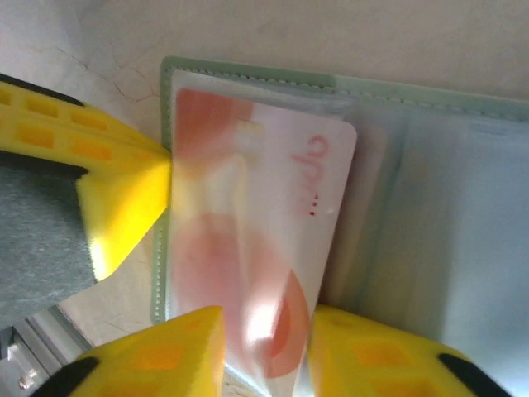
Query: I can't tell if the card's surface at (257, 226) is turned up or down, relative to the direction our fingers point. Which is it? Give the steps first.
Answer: Normal (right, down, forward): x=-0.54, y=0.20, z=-0.82
Fingers: x=-0.01, y=-0.44, z=0.90
Result: Up
